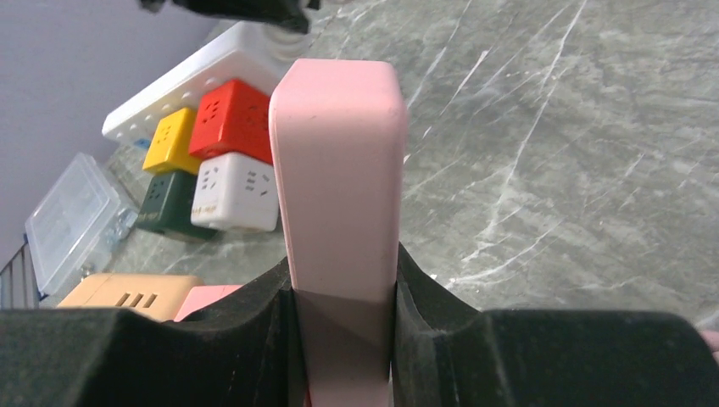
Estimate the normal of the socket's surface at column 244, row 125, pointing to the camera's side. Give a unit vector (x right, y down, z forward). (0.70, -0.13, -0.70)
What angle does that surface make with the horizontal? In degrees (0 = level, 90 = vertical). 76 degrees
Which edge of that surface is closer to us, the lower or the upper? lower
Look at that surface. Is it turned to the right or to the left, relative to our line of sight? right
